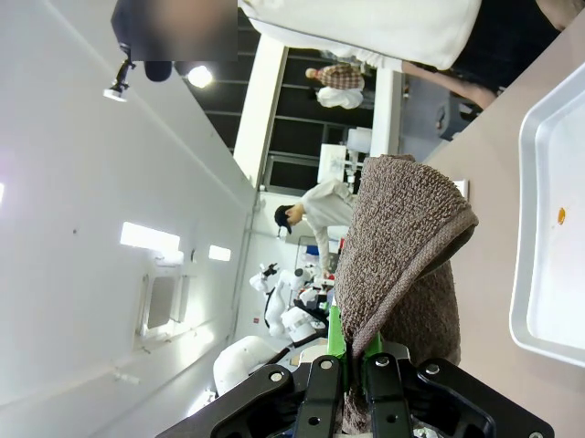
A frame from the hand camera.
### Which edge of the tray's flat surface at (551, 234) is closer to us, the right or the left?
The right edge.

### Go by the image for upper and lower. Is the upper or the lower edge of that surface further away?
The upper edge.

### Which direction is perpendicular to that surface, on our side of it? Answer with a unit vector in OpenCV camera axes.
(-0.99, -0.15, 0.06)

